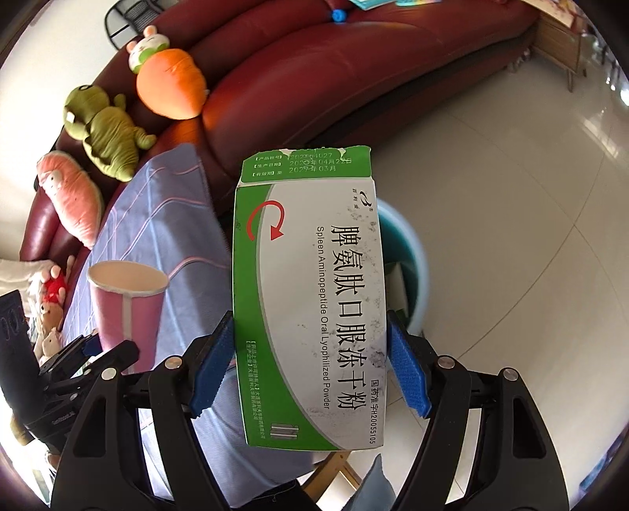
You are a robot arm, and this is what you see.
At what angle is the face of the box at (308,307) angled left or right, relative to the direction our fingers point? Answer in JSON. {"direction": "left", "degrees": 5}
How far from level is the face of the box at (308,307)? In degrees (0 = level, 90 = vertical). 20 degrees.
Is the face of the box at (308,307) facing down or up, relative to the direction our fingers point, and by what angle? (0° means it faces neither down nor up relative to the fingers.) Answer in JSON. {"direction": "up", "degrees": 27}
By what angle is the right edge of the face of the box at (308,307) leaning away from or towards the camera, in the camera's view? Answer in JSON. {"direction": "towards", "degrees": 5}
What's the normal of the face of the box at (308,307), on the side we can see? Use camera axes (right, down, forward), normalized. [-0.06, -0.20, -0.98]
